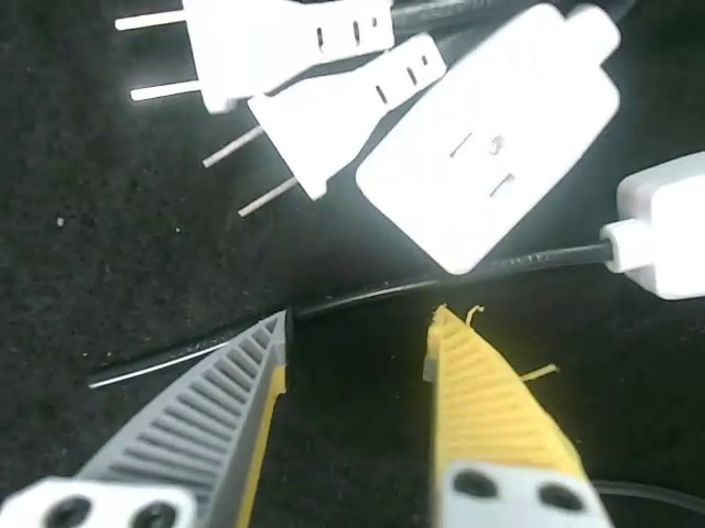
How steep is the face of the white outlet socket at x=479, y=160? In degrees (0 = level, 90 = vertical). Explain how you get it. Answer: Normal (right, down, forward): [0.05, 0.23, -0.97]
Up: [0.10, 0.30, -0.95]
Result: 5°
